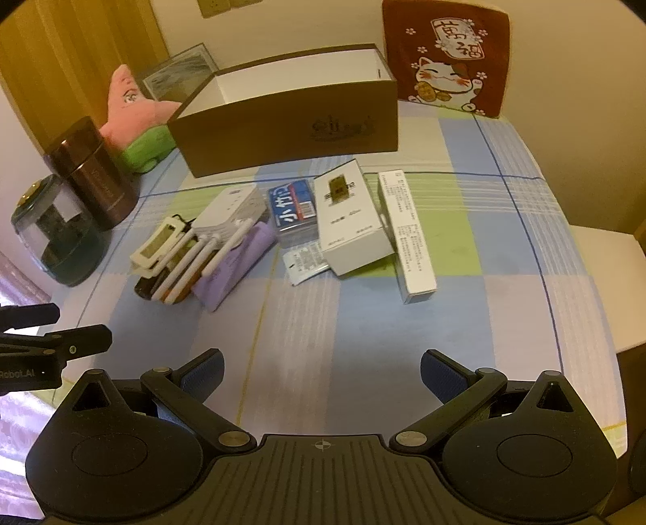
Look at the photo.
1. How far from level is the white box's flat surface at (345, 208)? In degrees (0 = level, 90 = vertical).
20 deg
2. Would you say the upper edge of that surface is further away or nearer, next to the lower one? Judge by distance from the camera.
further away
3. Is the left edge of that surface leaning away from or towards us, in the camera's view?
away
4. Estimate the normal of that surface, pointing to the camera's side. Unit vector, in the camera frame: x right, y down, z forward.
(-0.46, -0.62, -0.64)
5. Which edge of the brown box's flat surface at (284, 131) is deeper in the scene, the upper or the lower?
lower
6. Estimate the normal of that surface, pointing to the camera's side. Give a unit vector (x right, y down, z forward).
(-0.02, 0.82, -0.57)
